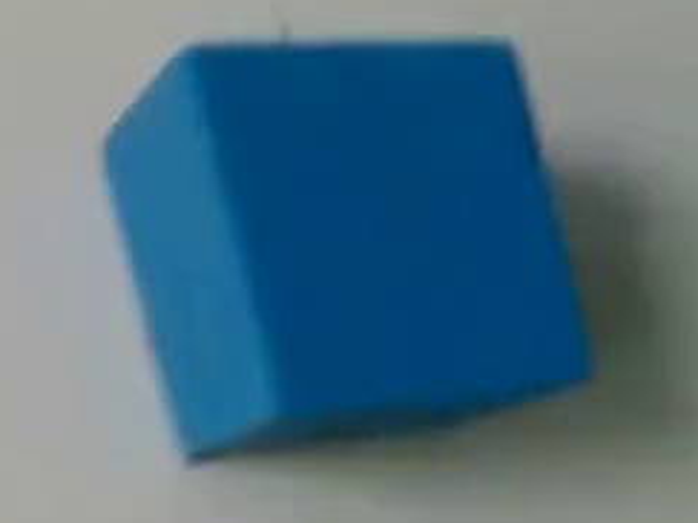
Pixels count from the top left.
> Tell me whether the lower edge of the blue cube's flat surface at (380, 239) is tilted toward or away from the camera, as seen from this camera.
Toward the camera.
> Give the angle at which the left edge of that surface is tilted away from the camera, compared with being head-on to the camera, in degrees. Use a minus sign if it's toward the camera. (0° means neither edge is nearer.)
-20
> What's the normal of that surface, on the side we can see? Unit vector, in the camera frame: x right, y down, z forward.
(0.32, -0.28, -0.91)
